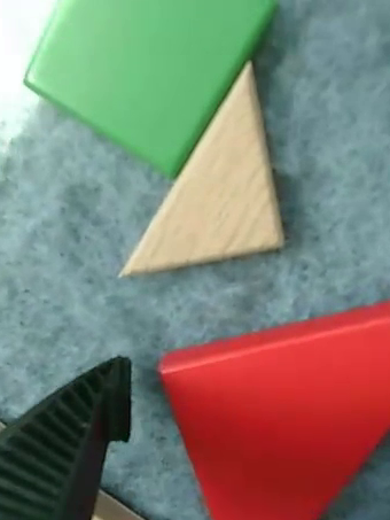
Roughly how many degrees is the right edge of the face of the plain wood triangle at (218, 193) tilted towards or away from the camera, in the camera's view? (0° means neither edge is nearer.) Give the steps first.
Normal (right, down, forward): (-0.11, 0.24, -0.96)
Result: towards the camera by 4°
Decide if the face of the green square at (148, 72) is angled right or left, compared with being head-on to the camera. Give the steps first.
Normal (right, down, forward): (-0.12, 0.28, -0.95)
Result: left
